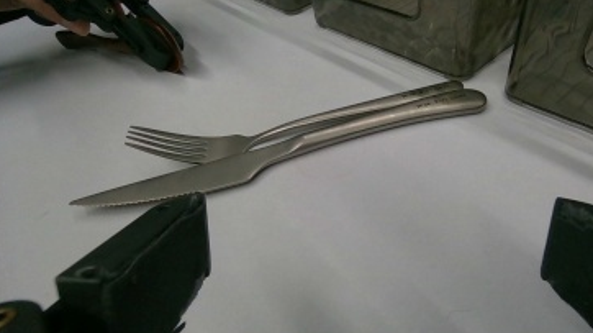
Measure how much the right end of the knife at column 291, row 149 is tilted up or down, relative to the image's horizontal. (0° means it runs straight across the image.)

17 deg up

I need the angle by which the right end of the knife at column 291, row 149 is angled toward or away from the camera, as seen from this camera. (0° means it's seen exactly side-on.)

1 deg toward

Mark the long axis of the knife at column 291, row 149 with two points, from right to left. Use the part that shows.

column 484, row 90 and column 75, row 216

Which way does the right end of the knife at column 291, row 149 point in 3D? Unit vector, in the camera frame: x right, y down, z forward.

x=0.95, y=-0.30, z=-0.02

